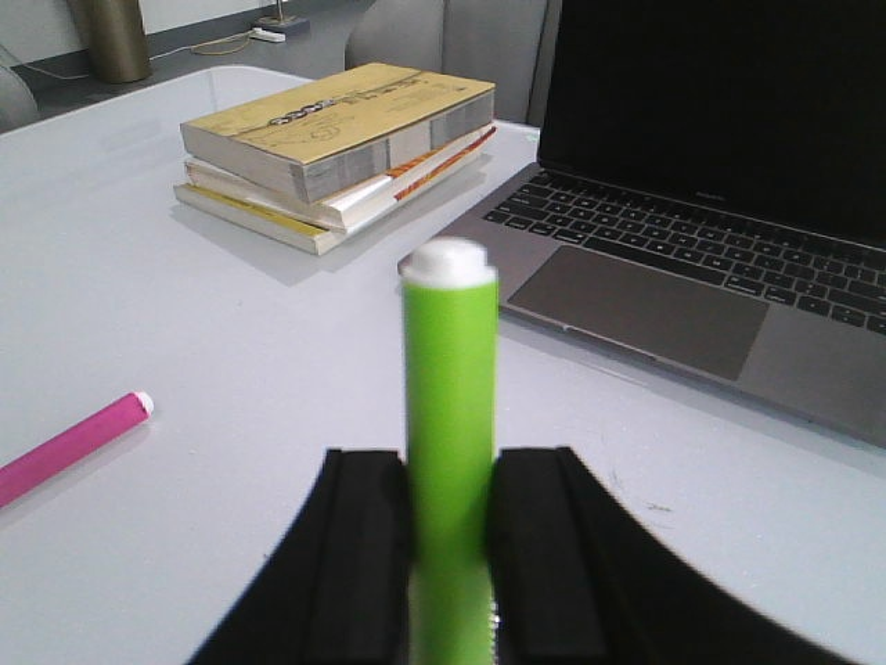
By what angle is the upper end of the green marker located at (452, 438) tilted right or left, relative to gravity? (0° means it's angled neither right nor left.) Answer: 0 deg
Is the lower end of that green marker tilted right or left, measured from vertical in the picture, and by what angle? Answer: 0 deg
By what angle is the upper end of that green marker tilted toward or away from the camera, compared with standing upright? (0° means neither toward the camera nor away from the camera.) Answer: 19 deg away
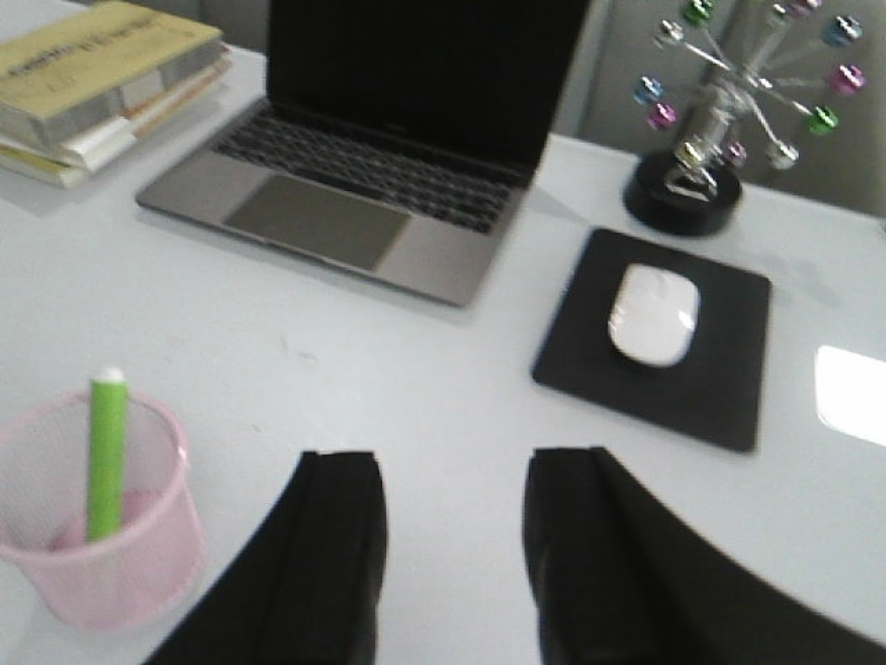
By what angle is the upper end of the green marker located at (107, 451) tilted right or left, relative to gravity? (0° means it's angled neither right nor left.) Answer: 20 deg right
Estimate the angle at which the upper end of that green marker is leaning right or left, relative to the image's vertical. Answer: 2 deg right
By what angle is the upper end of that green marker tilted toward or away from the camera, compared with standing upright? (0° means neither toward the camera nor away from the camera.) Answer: 18 deg away
